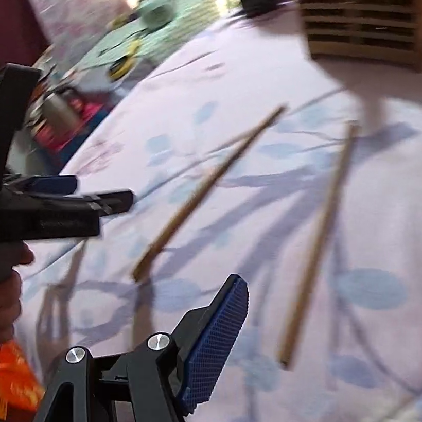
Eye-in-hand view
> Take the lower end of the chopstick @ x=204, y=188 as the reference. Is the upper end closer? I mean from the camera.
no
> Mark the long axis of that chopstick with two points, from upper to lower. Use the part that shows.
x=285, y=104 and x=133, y=279
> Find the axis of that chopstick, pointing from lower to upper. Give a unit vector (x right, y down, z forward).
[0.64, -0.74, 0.21]
